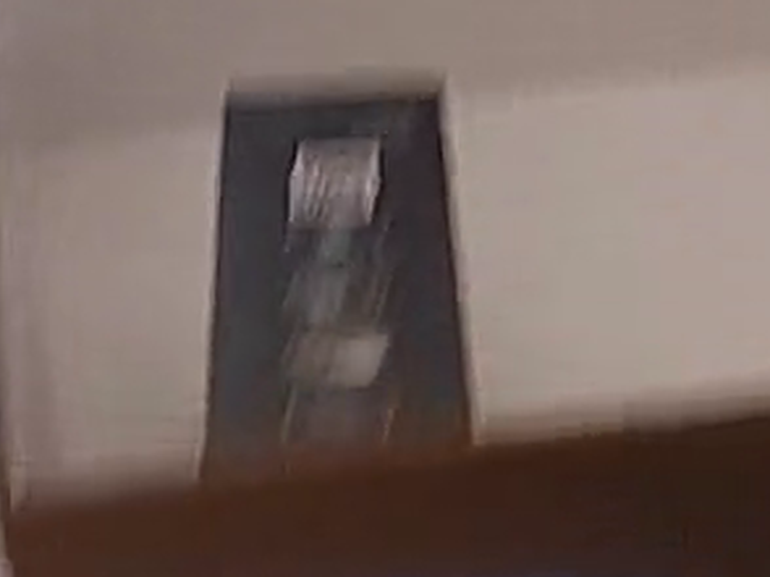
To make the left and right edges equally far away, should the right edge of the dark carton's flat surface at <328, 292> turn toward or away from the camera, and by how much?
Turn it 2° away from the camera.
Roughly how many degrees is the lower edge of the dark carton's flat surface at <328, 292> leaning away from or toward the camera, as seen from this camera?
50° toward.
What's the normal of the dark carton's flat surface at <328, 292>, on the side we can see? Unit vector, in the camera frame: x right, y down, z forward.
x=0.00, y=-0.77, z=-0.63
